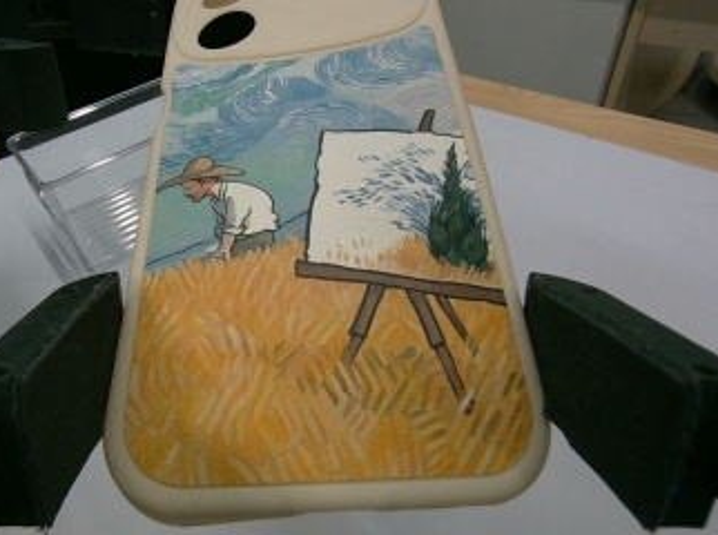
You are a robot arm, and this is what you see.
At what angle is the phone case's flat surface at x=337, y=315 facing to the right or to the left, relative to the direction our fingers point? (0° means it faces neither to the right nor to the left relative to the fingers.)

6° left

